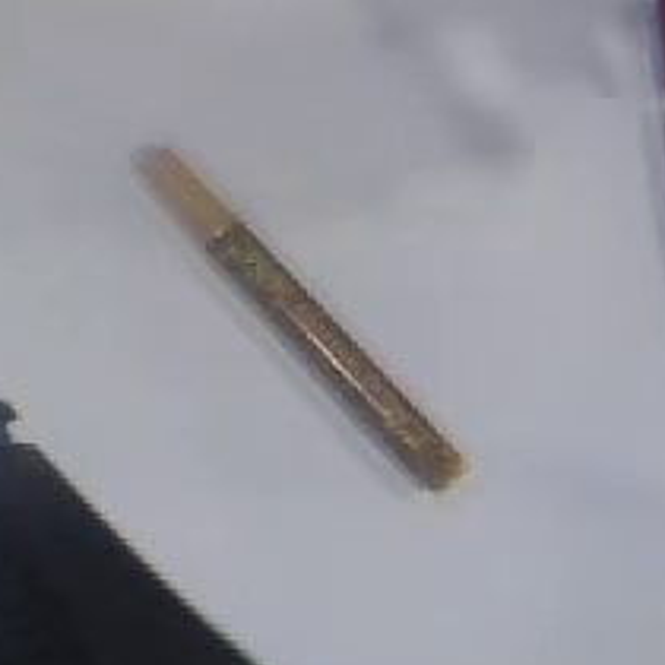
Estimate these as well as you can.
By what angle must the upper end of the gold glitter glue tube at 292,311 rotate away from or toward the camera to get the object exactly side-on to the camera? turn it away from the camera by 5°
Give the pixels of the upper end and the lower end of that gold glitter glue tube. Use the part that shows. 147,153 and 451,483
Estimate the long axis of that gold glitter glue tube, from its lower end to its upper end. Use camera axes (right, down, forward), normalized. [-0.65, -0.76, -0.11]
